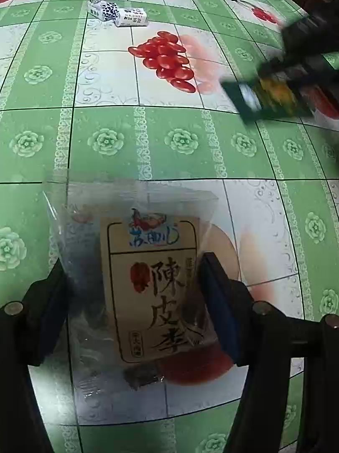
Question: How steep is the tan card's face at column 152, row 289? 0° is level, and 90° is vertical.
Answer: 23°

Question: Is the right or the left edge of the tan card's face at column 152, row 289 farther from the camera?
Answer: right

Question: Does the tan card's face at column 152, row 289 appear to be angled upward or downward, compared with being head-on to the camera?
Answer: down

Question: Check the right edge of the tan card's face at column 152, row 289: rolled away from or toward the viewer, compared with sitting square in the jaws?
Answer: away

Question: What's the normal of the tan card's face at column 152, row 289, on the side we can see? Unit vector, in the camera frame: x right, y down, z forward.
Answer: [0.38, 0.08, -0.92]

